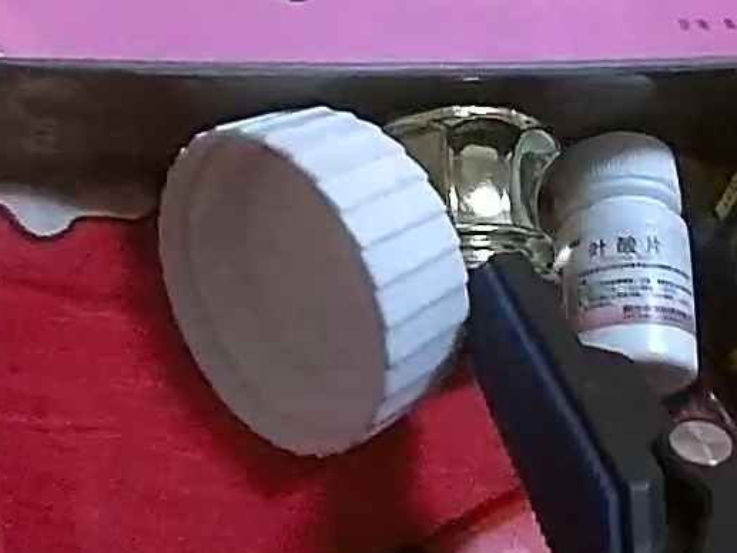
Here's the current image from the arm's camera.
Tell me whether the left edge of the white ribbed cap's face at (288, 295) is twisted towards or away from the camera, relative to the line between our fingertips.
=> Away
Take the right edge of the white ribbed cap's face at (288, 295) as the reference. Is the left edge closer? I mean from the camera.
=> No
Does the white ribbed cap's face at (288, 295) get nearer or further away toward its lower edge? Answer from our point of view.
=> Further away
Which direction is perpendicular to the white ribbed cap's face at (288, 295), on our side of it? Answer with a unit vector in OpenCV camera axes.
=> x=-0.59, y=0.32, z=-0.74
